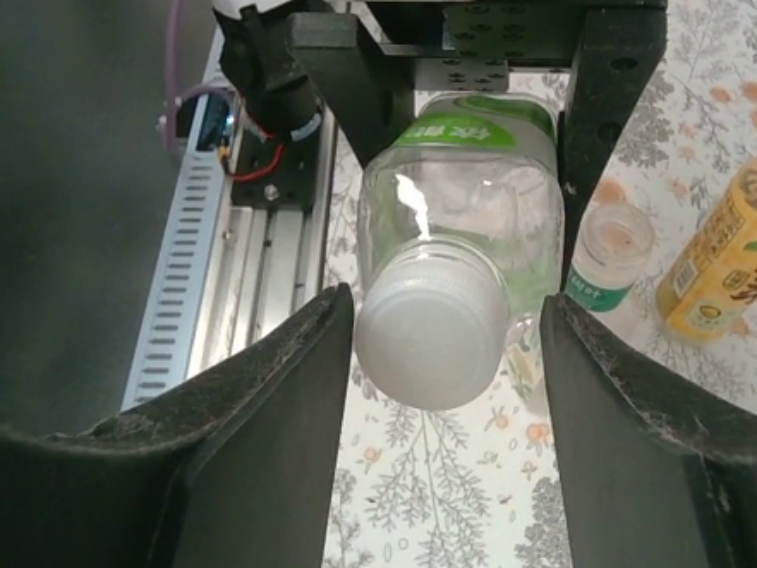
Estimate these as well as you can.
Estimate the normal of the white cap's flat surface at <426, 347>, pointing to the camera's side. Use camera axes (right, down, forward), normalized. x=-0.18, y=0.45, z=-0.88
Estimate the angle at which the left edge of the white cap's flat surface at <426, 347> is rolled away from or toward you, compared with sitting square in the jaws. Away from me by 4°
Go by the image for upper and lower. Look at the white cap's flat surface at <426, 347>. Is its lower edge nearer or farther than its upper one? Farther
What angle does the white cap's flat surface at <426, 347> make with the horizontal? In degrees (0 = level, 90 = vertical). 55°
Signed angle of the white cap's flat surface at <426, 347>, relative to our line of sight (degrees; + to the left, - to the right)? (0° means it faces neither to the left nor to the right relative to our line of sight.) 8
